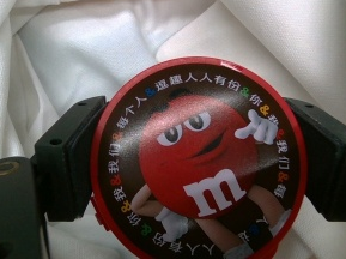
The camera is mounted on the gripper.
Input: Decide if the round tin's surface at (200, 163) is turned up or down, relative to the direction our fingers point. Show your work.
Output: Normal (right, down, forward): [-0.03, -0.08, -1.00]
Fingers: [0.01, -0.37, 0.93]
Result: Up.
